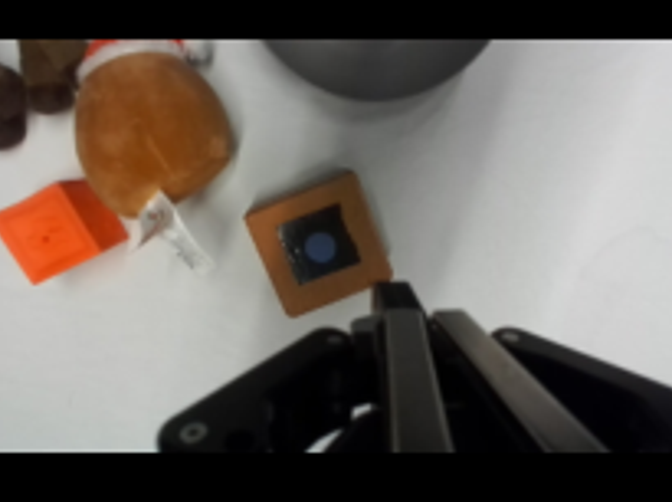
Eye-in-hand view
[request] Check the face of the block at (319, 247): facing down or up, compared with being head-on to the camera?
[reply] down
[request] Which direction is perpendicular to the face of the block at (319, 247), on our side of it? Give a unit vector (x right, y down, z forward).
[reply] x=0.09, y=0.21, z=-0.97
